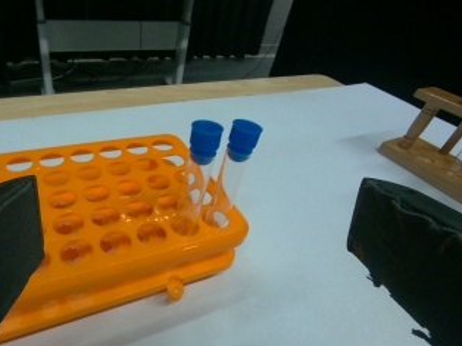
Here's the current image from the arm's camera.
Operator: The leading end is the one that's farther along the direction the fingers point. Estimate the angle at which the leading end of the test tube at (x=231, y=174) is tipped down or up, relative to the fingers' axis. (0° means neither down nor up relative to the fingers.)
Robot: 66° down
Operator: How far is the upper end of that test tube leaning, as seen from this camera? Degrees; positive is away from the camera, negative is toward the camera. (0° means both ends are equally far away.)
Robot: -39
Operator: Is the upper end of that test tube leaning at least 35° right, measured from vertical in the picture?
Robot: no
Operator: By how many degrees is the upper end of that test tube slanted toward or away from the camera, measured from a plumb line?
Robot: 2° toward
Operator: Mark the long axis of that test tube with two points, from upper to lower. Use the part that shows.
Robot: (x=248, y=120) and (x=214, y=226)
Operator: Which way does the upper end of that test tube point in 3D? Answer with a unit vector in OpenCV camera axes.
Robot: (0.24, -0.76, -0.61)
